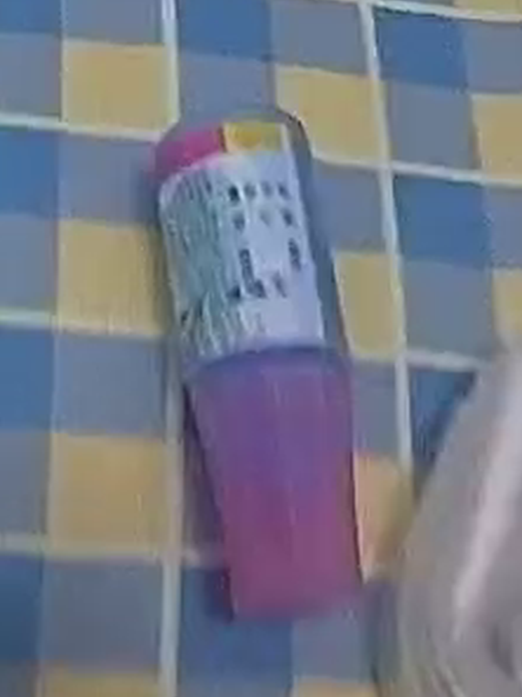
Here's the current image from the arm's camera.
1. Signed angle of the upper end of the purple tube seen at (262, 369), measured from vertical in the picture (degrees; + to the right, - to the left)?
-6
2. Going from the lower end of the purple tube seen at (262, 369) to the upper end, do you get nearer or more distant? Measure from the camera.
More distant
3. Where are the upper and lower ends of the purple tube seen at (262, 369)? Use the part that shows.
(229, 118) and (284, 620)
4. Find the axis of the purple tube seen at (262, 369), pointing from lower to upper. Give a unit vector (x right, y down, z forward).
[-0.11, -0.97, 0.23]
